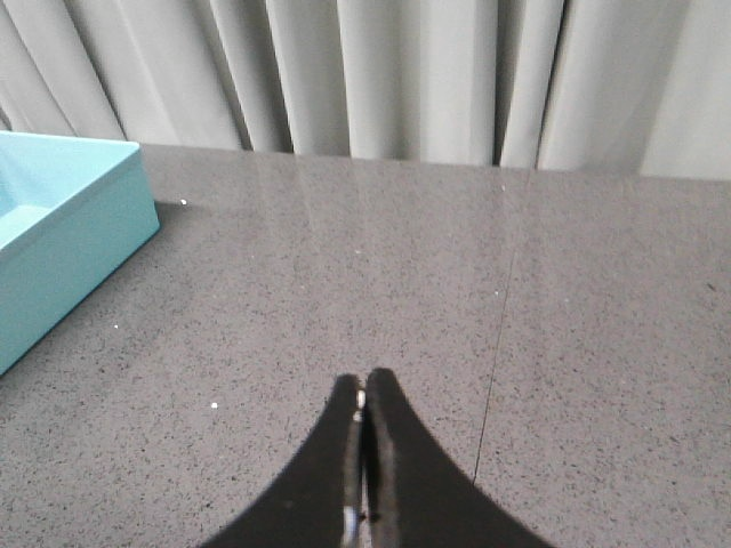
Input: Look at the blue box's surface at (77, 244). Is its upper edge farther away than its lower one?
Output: nope
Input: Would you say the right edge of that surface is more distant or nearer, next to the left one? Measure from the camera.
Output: more distant
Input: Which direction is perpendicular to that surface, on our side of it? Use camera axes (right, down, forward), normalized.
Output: [0.94, 0.22, -0.25]
